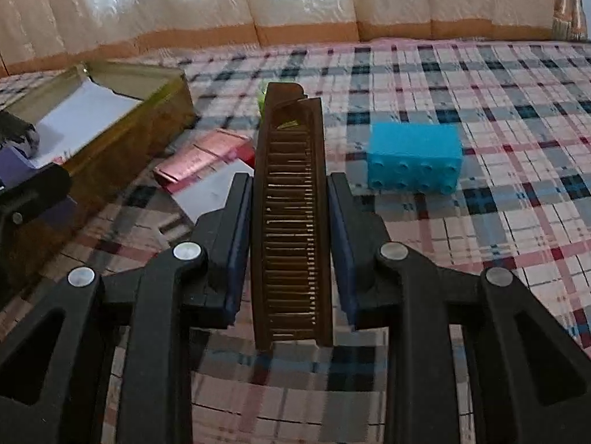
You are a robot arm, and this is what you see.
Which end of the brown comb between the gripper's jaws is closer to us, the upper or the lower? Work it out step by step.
Ends: upper (288, 82); lower (291, 351)
Axis, lower to upper (right, down, forward): x=-0.02, y=-0.95, z=0.31
Result: lower
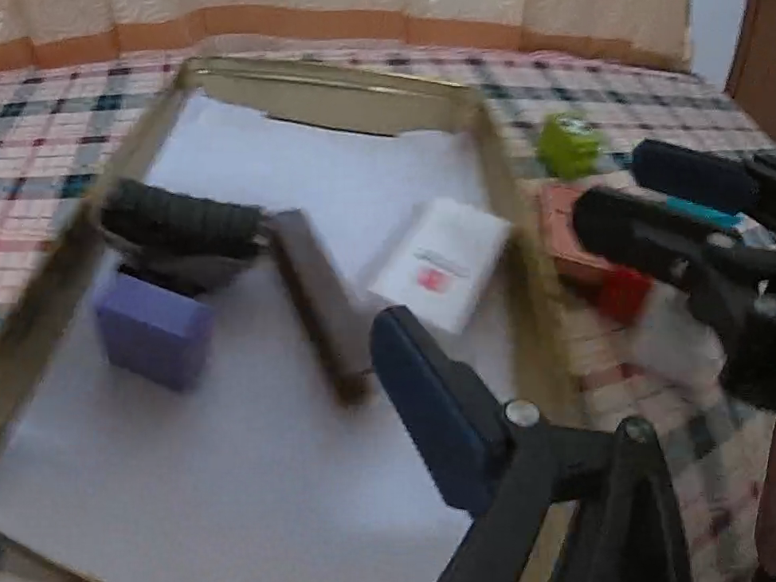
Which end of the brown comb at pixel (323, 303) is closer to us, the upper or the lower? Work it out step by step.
Ends: upper (279, 206); lower (363, 401)
Axis, lower to upper (right, down, forward): x=-0.44, y=-0.81, z=0.39
Result: lower
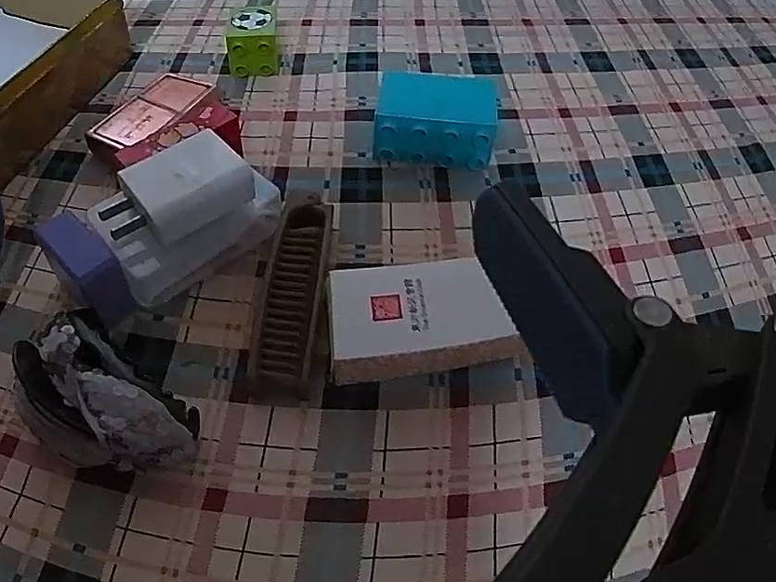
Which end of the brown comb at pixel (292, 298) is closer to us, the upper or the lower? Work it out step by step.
Ends: upper (306, 201); lower (276, 393)
Axis, lower to upper (right, down, forward): x=-0.01, y=-0.82, z=0.57
Result: lower
